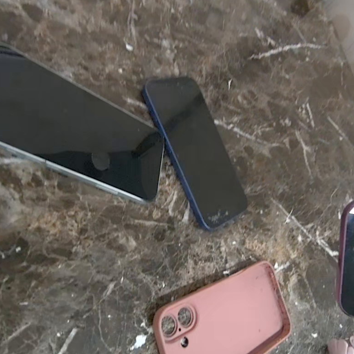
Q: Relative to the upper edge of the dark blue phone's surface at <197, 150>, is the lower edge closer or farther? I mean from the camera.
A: Closer.
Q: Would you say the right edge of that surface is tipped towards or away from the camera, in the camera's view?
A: Away.
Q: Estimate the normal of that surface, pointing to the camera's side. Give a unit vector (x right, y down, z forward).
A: [0.54, -0.34, -0.77]
